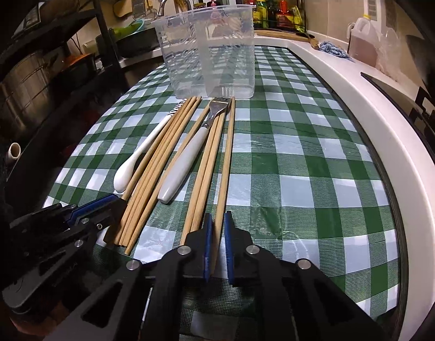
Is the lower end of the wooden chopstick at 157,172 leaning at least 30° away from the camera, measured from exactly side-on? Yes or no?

No

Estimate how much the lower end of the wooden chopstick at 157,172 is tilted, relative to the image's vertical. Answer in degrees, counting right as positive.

-26

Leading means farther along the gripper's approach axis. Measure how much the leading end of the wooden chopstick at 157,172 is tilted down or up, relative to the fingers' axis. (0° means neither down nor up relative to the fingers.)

40° up

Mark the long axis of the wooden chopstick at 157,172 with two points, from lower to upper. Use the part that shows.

123,252 and 200,96

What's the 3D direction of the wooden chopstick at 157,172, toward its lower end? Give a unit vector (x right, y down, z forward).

x=-0.21, y=0.78, z=-0.59

